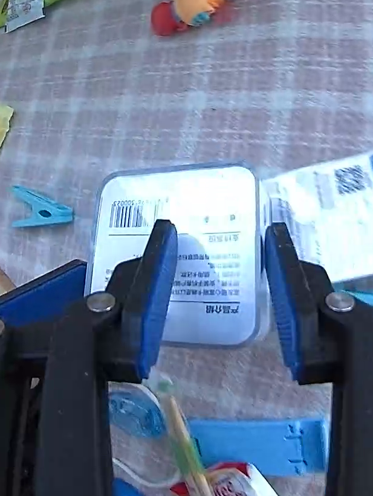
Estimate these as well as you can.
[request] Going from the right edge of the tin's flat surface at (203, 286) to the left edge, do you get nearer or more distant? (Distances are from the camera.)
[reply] More distant
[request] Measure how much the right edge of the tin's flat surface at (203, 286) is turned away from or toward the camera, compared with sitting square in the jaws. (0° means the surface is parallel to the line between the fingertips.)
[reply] Toward the camera by 19 degrees
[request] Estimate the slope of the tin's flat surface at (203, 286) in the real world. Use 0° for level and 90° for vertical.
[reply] 4 degrees
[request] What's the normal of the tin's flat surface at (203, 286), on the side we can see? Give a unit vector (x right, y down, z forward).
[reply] (-0.39, -0.02, -0.92)
